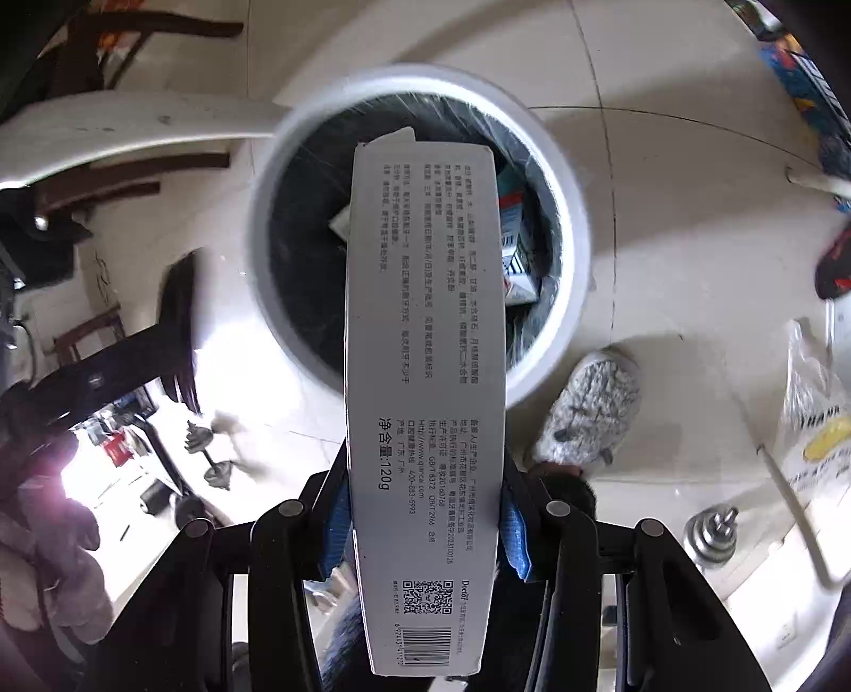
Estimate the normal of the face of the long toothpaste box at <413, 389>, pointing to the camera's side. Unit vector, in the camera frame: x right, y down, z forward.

(0.07, -0.05, -1.00)

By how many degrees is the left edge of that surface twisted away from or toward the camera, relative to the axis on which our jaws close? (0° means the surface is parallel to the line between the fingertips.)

toward by 4 deg

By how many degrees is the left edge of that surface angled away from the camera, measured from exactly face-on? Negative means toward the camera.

-2

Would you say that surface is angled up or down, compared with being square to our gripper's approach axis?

up

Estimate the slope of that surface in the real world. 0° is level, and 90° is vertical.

37 deg

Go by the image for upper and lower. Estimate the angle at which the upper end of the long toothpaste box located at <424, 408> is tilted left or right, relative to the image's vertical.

left by 1 deg

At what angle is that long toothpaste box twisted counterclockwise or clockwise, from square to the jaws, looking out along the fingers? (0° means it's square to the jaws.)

counterclockwise by 1 deg

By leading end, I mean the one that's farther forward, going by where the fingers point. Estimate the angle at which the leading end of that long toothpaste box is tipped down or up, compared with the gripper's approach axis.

up by 75 deg

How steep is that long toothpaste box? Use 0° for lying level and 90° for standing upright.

25 deg

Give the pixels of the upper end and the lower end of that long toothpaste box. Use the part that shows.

<419, 135> and <429, 676>

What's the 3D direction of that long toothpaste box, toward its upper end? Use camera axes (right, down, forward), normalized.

(-0.02, -1.00, 0.04)

